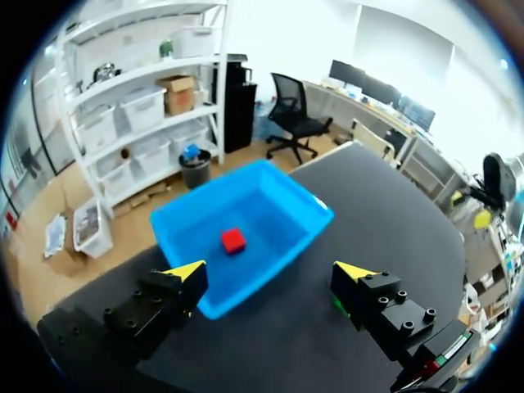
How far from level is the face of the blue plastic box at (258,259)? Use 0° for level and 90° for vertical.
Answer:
2 degrees
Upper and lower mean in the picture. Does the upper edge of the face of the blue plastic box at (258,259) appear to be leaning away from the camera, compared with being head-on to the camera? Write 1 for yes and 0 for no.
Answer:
1
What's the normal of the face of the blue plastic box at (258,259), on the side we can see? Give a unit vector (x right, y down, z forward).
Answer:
(0.14, -0.66, -0.74)
